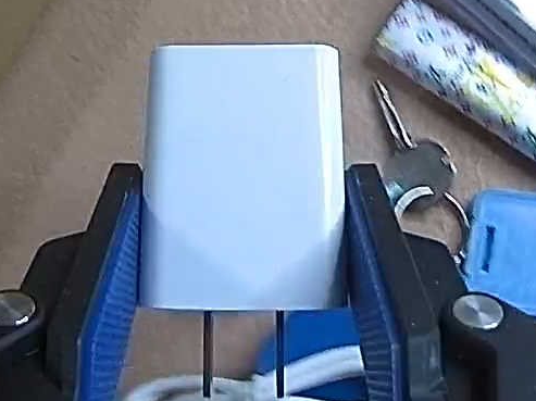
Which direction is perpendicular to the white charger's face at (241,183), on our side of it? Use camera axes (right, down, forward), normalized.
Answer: [-0.02, -0.17, -0.99]
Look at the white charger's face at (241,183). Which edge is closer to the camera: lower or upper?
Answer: lower
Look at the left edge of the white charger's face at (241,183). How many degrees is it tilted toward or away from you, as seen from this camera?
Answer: 3° away
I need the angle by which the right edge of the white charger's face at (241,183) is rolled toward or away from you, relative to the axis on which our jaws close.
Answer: 3° toward
